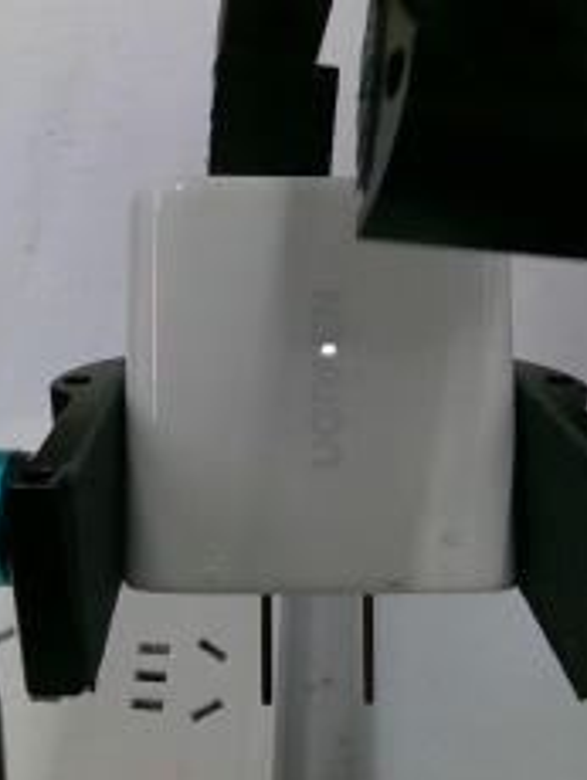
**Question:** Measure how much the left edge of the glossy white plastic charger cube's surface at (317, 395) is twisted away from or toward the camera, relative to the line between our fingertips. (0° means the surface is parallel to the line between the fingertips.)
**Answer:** Toward by 1 degree

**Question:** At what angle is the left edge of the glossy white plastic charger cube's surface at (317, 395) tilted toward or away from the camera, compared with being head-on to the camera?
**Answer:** Toward by 7 degrees

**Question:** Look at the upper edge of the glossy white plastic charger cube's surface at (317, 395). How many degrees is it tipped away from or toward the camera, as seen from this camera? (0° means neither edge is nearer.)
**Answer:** Away by 3 degrees

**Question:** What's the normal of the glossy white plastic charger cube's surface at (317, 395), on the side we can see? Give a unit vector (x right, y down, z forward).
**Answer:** (0.08, -0.06, -0.99)

